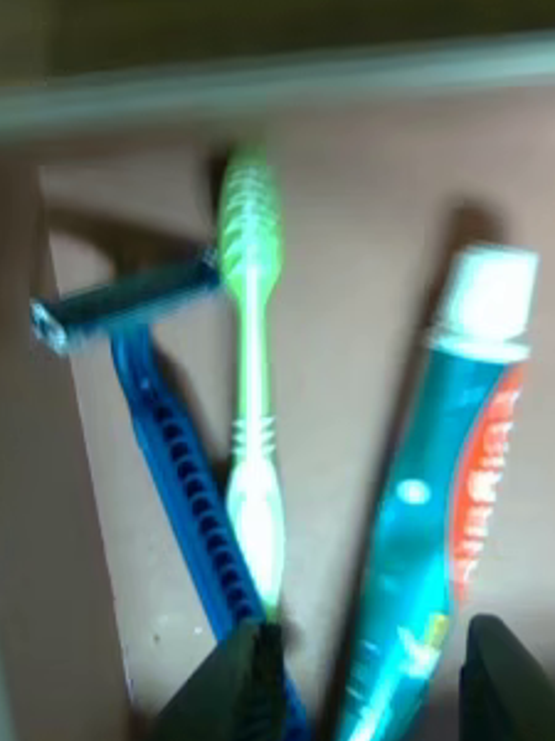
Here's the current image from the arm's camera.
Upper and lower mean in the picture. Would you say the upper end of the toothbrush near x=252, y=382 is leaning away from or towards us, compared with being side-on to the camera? towards us
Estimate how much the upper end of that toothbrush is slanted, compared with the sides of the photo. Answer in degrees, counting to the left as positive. 2
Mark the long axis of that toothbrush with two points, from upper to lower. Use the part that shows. x=244, y=146 and x=260, y=619
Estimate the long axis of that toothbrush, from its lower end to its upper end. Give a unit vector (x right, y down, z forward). x=-0.02, y=-0.95, z=-0.30
